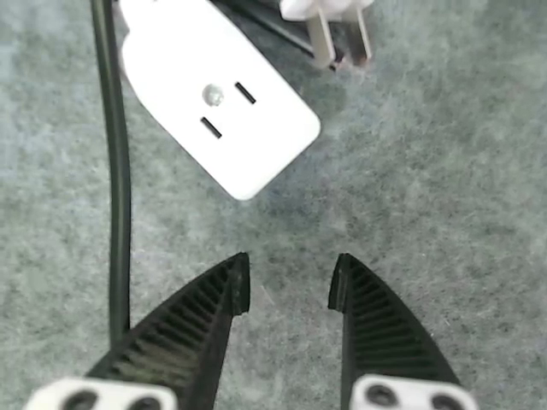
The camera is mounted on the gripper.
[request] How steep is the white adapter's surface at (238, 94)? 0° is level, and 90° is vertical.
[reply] 2°
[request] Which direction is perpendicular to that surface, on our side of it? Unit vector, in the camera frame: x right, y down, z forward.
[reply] (0.02, 0.23, -0.97)
